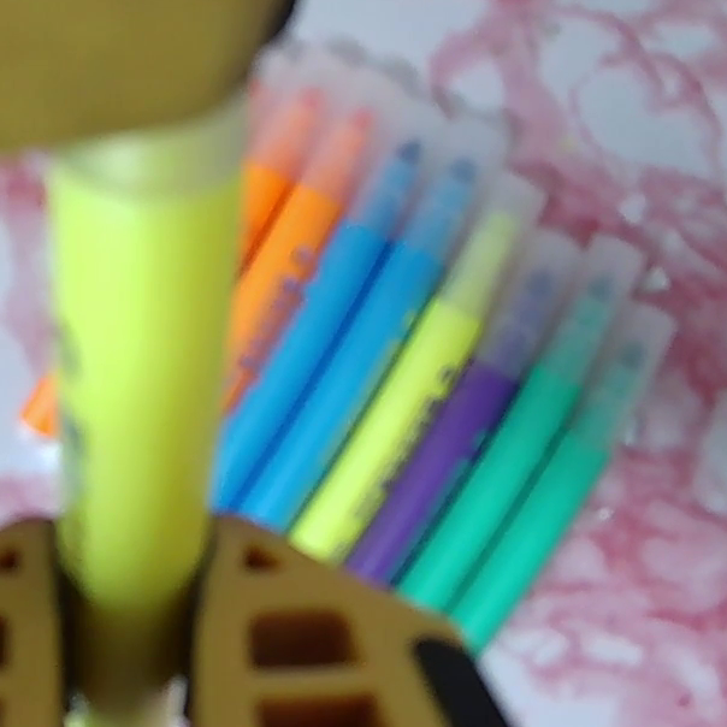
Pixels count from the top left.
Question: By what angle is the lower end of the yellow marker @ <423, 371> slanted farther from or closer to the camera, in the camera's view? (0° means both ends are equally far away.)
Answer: 2 degrees farther from the camera

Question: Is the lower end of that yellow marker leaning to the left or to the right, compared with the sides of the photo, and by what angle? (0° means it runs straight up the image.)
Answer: 29 degrees to the left

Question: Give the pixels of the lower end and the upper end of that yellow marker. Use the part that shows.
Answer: <309, 554> and <521, 178>

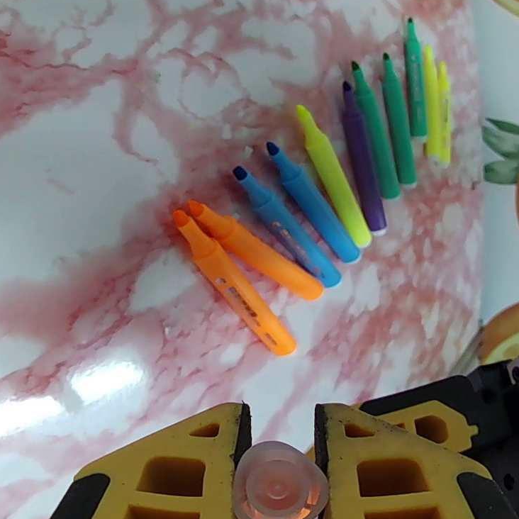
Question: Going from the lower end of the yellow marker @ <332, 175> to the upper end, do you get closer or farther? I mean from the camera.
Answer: closer

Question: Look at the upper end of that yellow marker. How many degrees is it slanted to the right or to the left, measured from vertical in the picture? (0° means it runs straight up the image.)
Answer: 25 degrees to the left

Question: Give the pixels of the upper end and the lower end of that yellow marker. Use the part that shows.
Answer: <299, 105> and <365, 247>

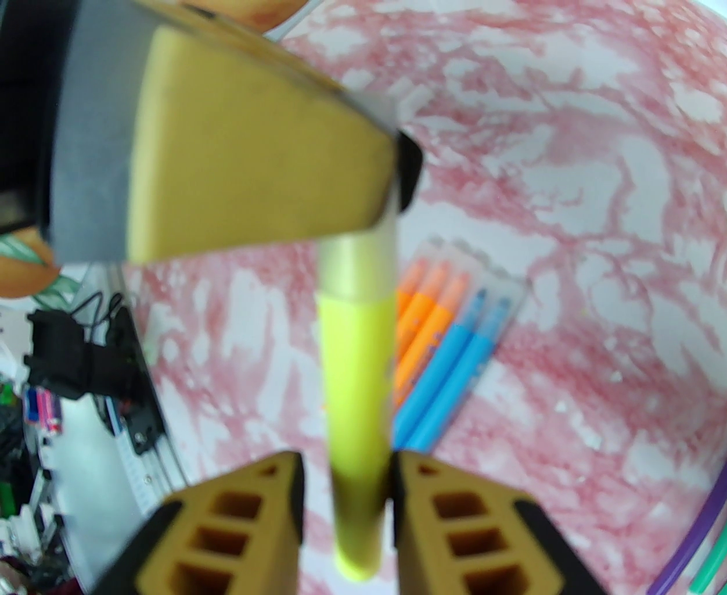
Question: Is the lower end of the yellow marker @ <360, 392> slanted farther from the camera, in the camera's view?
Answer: yes

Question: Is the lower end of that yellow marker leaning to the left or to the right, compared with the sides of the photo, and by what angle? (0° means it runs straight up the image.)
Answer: 0 degrees

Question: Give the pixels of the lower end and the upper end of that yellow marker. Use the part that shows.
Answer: <359, 580> and <358, 194>

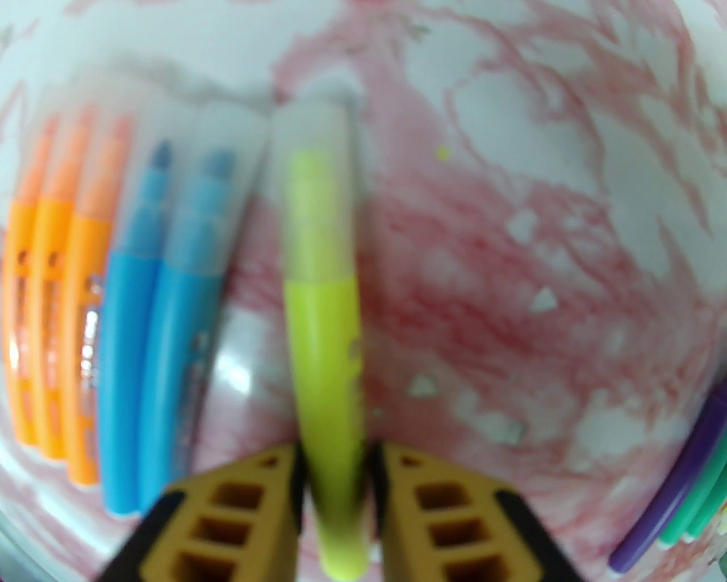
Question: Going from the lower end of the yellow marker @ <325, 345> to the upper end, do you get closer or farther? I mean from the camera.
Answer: closer

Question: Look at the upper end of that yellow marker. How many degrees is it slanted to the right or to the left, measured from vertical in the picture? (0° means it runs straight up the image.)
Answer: 4 degrees to the left

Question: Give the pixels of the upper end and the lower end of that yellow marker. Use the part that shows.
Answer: <312, 98> and <345, 581>

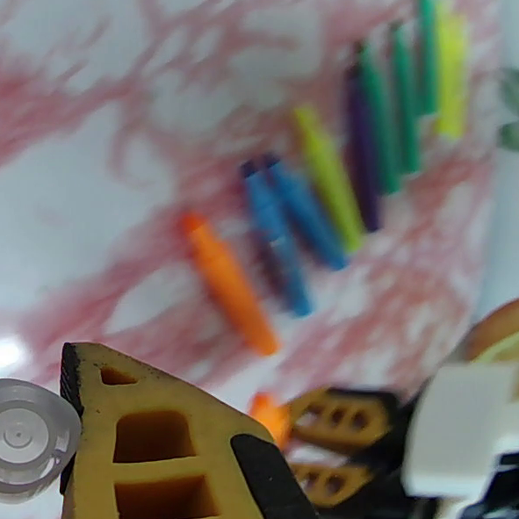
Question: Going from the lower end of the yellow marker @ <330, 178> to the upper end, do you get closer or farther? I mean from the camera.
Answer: closer

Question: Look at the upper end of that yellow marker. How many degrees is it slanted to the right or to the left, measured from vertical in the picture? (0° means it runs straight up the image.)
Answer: 23 degrees to the left

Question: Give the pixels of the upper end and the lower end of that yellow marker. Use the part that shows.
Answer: <298, 107> and <359, 248>

